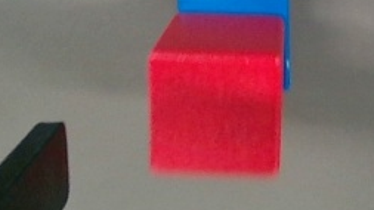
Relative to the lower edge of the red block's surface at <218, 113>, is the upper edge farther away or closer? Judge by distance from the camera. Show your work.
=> Normal (right, down, forward): [-0.18, 0.38, -0.91]
Result: Closer.
